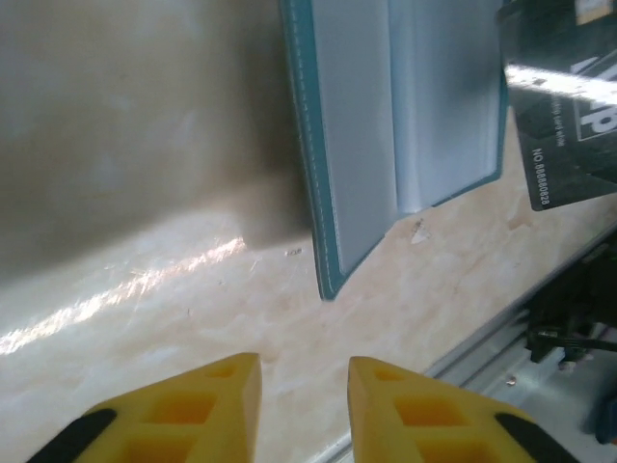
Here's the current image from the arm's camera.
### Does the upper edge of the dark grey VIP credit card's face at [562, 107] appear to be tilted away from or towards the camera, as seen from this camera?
Towards.

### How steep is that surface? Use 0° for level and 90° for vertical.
55°.

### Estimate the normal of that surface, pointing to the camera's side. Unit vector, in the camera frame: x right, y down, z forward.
[-0.33, 0.55, -0.77]

